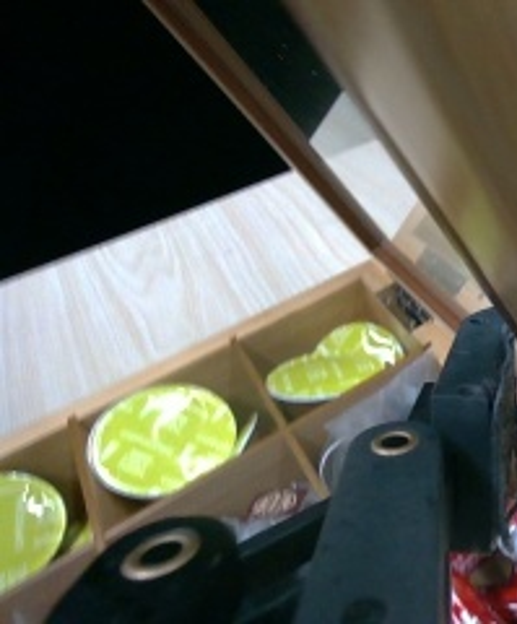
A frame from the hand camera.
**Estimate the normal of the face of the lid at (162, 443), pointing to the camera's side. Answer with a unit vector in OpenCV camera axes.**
[-0.01, -0.65, -0.76]

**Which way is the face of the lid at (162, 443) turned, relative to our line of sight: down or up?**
up

